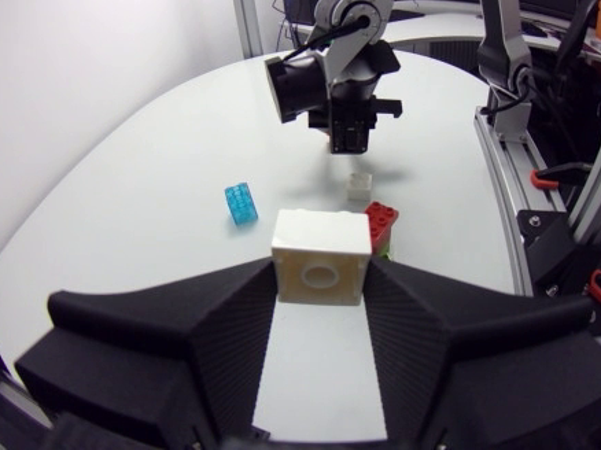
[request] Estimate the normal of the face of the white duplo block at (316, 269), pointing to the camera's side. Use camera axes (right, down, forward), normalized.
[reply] (-0.05, 0.61, -0.79)
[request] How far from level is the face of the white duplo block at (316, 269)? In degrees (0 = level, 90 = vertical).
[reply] 80 degrees
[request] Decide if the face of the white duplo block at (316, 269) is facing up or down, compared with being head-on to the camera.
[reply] down
